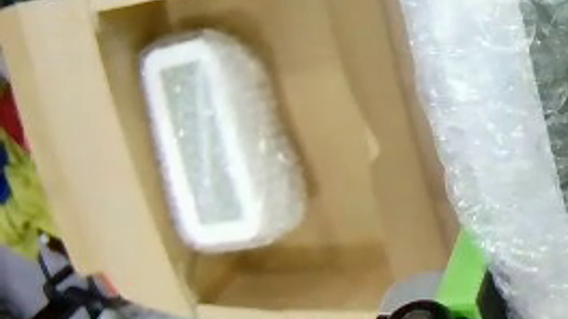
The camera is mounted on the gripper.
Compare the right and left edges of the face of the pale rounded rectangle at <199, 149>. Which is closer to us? the right edge
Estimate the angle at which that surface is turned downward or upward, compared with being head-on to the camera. downward by 13 degrees
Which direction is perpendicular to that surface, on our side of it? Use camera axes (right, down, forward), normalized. [-0.37, 0.21, -0.91]
